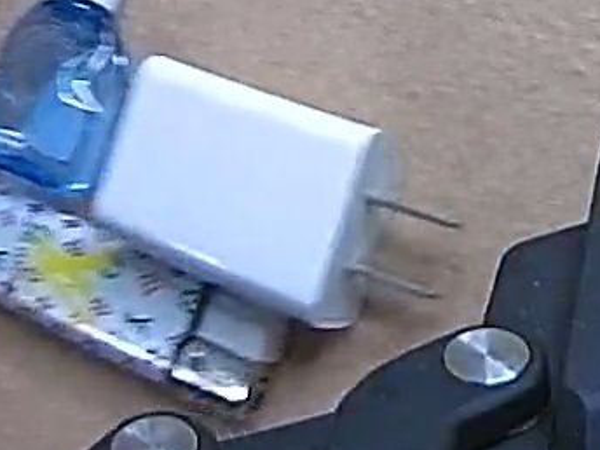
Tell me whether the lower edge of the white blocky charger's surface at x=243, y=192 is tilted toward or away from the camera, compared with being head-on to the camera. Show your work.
Normal (right, down, forward): (-0.35, -0.10, -0.93)
Result: toward

